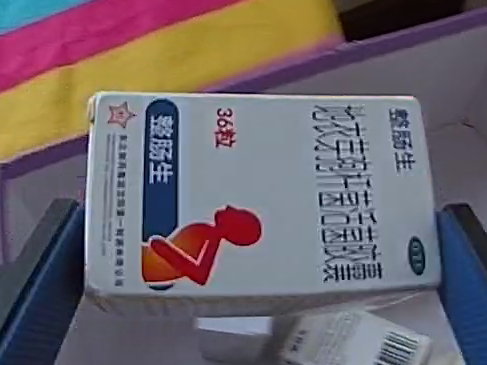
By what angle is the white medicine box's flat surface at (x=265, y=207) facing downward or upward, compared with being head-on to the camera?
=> up by 15°
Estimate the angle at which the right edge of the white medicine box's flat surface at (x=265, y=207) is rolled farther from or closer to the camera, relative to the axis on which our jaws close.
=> farther by 7°
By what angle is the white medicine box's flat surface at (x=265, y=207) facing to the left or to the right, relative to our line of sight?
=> right by 7°
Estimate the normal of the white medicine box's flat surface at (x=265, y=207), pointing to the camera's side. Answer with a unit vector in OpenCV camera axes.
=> [0.09, -0.29, -0.95]
